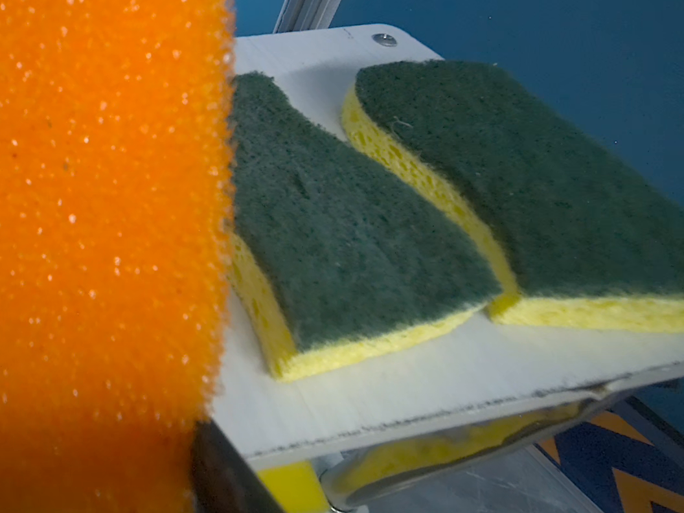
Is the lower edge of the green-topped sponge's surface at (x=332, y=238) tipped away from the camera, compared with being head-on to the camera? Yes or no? No
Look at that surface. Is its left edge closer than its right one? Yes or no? Yes
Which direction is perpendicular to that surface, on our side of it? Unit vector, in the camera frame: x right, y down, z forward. x=0.44, y=-0.58, z=-0.68
